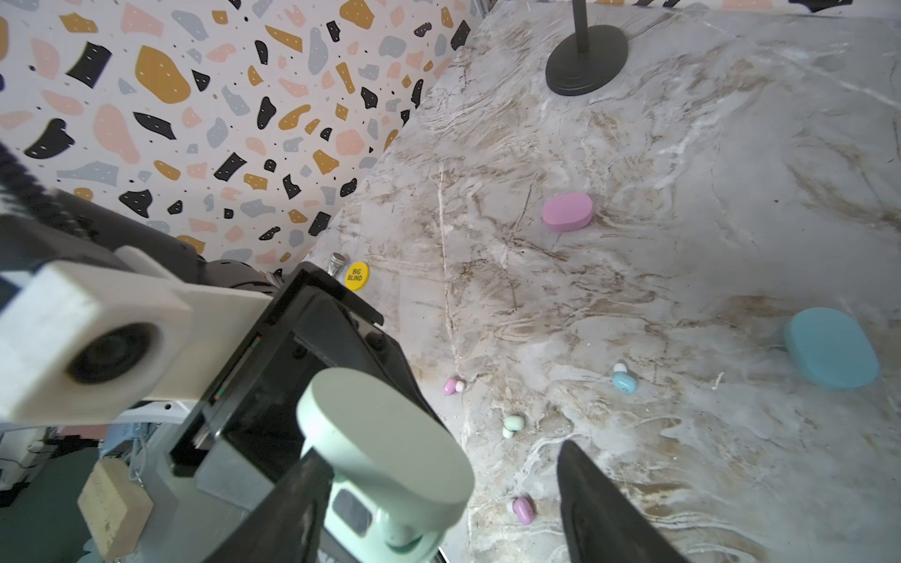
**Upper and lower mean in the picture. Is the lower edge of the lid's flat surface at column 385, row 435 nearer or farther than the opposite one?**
nearer

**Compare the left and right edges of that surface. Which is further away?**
right

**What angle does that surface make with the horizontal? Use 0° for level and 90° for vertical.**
76 deg

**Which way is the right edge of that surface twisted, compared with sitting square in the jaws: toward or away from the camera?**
away

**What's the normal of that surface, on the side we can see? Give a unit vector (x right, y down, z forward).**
[0.50, -0.85, -0.18]

